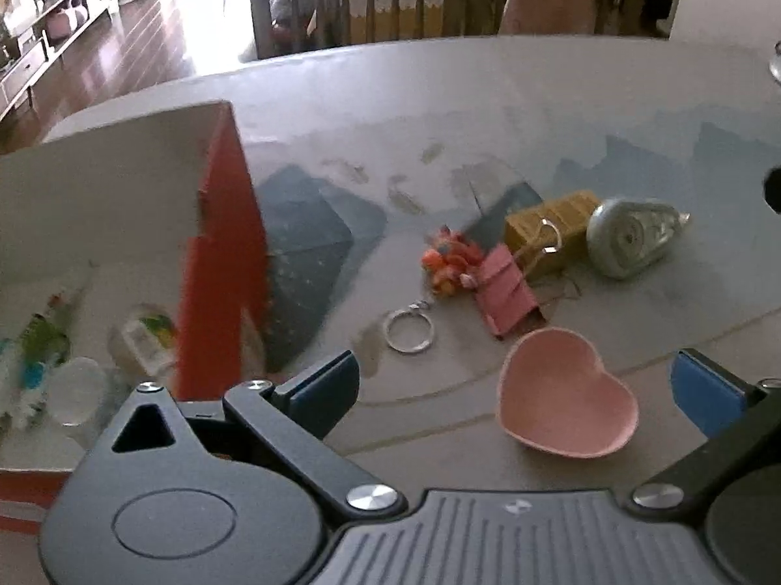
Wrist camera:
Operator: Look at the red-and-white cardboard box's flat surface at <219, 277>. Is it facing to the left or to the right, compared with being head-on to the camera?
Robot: to the right
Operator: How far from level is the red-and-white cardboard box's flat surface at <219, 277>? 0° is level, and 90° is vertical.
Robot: 89°
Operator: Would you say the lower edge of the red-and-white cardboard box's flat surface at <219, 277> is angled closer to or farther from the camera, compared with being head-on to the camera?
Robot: closer to the camera
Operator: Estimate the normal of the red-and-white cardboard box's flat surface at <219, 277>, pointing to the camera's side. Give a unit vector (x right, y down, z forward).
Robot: (0.98, -0.18, 0.03)
